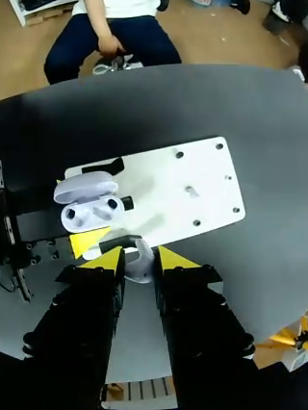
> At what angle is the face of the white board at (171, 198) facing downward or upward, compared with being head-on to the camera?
2 degrees up.
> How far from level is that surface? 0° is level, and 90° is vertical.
0 degrees.
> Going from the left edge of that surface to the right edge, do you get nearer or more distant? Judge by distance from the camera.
More distant.
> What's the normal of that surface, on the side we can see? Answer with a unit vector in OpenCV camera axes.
[0.12, -0.01, -0.99]
